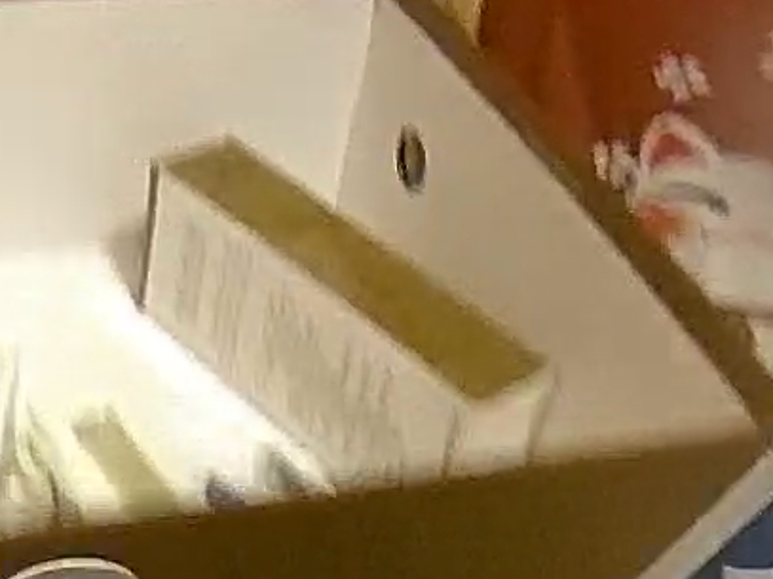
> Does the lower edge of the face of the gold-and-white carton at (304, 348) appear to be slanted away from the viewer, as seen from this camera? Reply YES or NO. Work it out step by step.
Normal (right, down, forward): x=-0.68, y=0.28, z=-0.68
Result: YES
